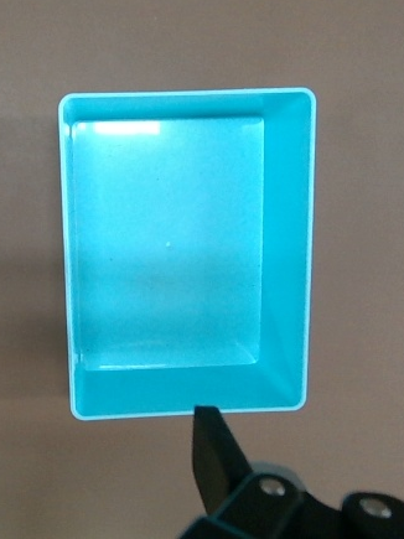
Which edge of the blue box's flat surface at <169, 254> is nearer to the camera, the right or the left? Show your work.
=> Normal (right, down, forward): x=0.24, y=0.18, z=-0.95
Result: left
